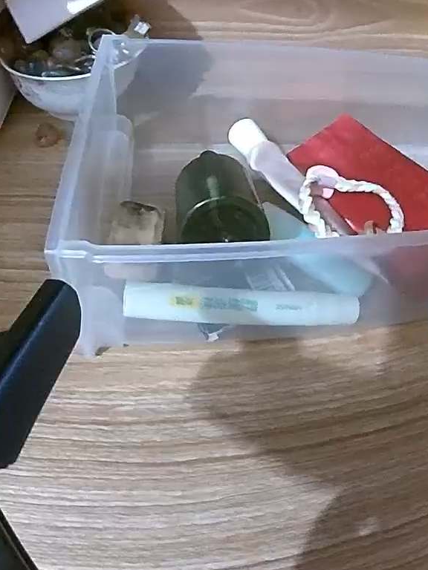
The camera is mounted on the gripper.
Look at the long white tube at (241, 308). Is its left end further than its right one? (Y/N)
N

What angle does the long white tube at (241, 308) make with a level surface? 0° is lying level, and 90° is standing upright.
14°

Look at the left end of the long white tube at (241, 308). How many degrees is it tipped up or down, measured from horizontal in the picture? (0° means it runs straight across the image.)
up by 3°

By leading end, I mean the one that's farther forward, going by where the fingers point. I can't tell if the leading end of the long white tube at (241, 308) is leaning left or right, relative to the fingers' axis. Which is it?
right

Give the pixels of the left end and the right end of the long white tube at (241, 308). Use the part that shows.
(122, 298) and (360, 311)

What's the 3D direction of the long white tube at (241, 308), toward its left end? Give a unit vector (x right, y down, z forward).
(-0.95, -0.08, -0.31)

